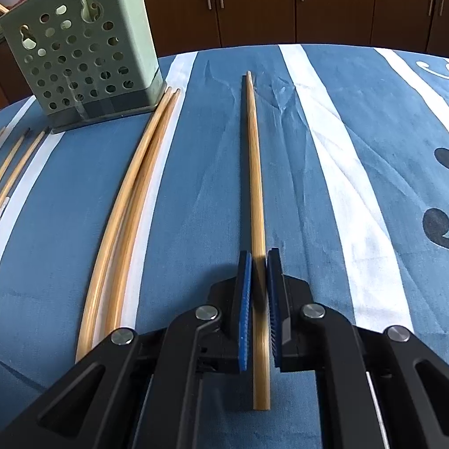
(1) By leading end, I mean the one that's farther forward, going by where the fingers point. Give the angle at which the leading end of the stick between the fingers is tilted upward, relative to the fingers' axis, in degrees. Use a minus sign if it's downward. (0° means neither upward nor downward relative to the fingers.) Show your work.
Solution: Ends: upper (250, 71); lower (265, 410)
Axis, lower to upper (right, down, forward): (0.03, -0.84, 0.54)
Fingers: (0.12, -0.37, 0.92)
Result: 36
